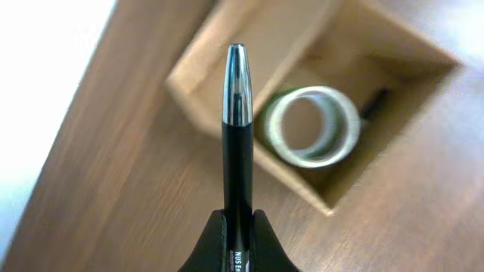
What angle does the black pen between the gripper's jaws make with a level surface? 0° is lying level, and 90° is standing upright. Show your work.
Ends: upper (237, 44); lower (238, 271)
Axis, lower to upper (right, down, forward): (0.00, -0.95, -0.30)
Up: (-0.16, 0.05, -0.98)
Result: 14°
